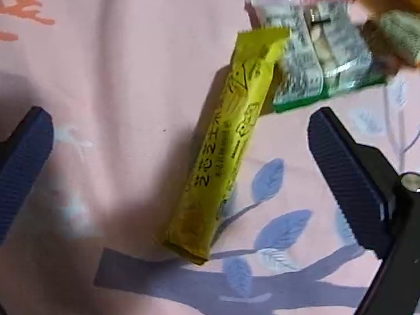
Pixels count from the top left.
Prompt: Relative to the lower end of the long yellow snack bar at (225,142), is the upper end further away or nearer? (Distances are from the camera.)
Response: Further away.

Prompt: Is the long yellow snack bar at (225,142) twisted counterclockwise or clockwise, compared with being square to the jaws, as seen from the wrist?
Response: Clockwise.

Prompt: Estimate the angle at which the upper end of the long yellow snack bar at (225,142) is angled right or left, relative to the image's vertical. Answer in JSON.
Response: {"direction": "right", "degrees": 20}

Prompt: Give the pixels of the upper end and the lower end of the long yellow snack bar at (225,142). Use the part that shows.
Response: (263,22) and (179,258)

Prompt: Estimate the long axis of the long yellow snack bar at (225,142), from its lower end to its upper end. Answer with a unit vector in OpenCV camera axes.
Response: [0.33, -0.94, 0.07]

